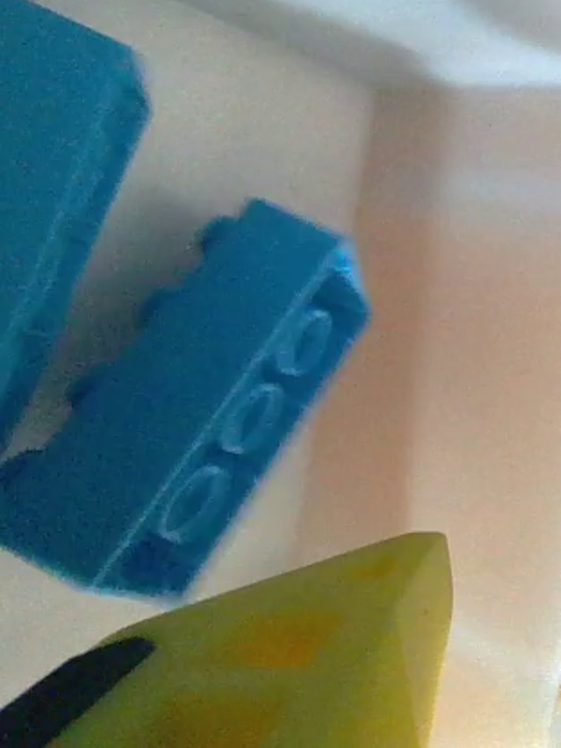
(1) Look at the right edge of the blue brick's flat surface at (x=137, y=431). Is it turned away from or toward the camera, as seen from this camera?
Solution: Toward
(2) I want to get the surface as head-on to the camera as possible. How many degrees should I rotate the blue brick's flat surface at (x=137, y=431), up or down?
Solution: Turn it down by 13 deg
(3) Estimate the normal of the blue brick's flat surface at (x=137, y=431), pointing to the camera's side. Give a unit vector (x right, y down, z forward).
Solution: [-0.28, -0.27, -0.92]
